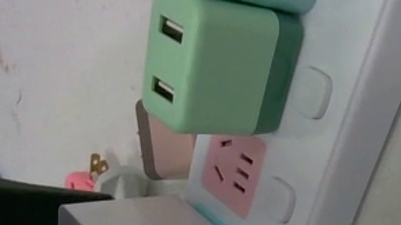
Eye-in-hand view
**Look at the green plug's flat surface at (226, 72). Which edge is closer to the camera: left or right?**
the left edge

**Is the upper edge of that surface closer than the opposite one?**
yes

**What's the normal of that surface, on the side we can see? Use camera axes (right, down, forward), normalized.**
x=0.50, y=0.36, z=-0.79

